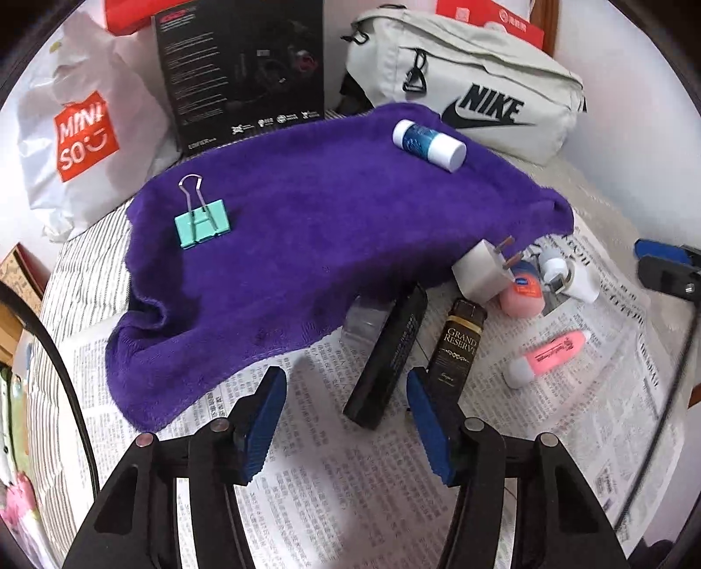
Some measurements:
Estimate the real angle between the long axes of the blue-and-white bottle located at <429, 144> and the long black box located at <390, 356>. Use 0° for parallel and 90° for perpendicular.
69°.
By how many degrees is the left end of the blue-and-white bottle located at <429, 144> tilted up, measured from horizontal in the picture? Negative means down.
25
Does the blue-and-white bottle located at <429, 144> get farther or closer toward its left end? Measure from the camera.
Farther.
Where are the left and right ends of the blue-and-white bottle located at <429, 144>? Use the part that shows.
<393, 129> and <463, 162>
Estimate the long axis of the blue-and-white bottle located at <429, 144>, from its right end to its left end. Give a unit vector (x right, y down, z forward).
(-0.69, -0.60, 0.41)
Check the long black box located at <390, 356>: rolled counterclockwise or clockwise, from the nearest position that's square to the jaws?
Clockwise.
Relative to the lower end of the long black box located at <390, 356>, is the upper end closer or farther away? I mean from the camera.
Farther away.
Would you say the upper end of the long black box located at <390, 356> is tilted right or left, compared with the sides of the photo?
Right.
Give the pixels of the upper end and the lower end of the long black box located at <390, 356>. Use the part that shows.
<419, 285> and <358, 425>
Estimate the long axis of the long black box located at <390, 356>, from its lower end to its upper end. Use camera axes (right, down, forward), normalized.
(0.43, -0.76, 0.50)
